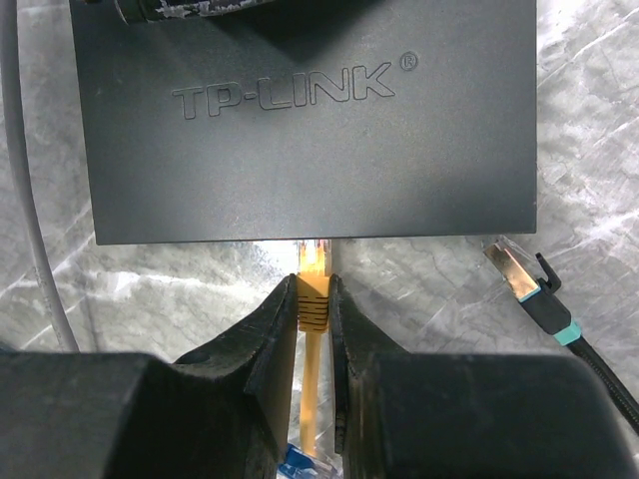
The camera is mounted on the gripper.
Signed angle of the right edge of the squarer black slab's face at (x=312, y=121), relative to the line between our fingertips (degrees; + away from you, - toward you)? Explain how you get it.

Normal (right, down, forward): [-0.22, 0.11, -0.97]
Line between the fingertips: [1.00, 0.00, -0.03]
Result: -11

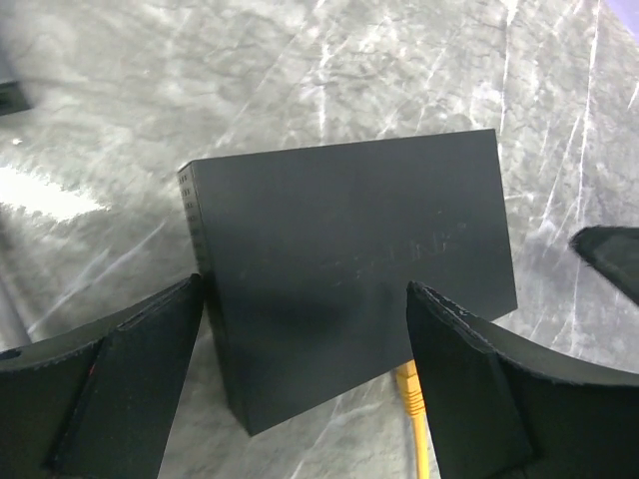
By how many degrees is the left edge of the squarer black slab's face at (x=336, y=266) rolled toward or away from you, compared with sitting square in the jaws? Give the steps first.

Normal (right, down, forward): [0.49, 0.00, -0.87]
Line between the fingertips: [1.00, 0.01, 0.00]
Result: 30 degrees toward me

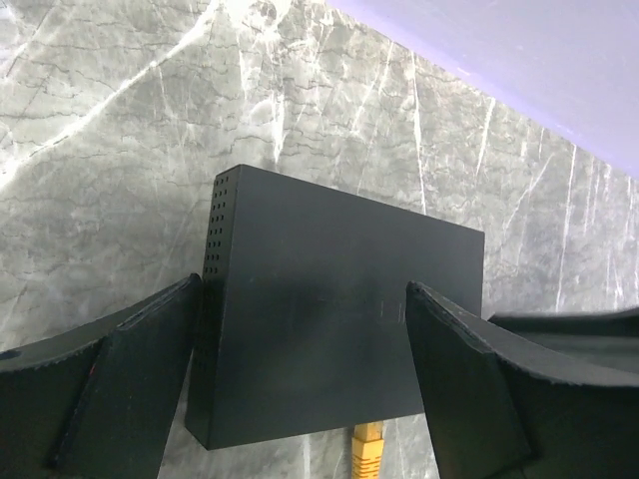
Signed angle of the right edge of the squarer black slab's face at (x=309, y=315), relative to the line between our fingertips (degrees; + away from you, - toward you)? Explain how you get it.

Normal (right, down, forward): [0.60, -0.05, -0.80]
Line between the fingertips: [1.00, 0.01, 0.00]
Result: 37

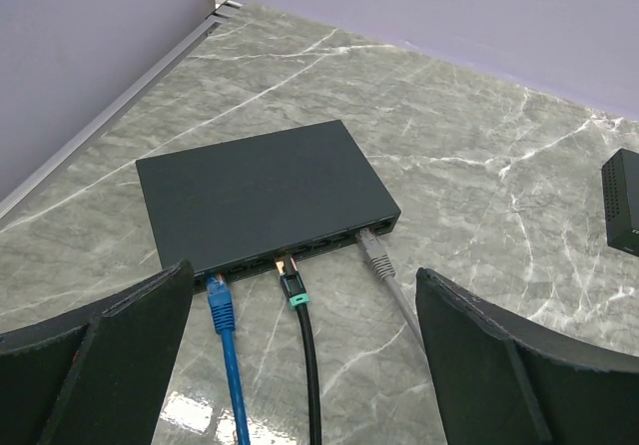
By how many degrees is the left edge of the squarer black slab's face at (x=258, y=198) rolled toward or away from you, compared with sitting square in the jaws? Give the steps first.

Normal (right, down, forward): [0.13, -0.58, -0.80]
Line between the fingertips: [1.00, 0.01, 0.00]
Result: 7 degrees toward me

